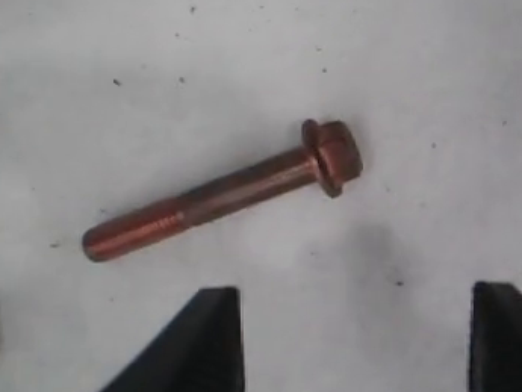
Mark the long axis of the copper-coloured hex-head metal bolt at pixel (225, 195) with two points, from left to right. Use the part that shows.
(84, 250) and (356, 145)

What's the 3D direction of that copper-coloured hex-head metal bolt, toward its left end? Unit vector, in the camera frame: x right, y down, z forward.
(-0.90, 0.34, 0.29)

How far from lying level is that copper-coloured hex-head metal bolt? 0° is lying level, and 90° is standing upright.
3°

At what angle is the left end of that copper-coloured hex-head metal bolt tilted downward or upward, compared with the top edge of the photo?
21° downward

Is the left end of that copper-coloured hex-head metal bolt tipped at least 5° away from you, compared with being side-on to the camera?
yes

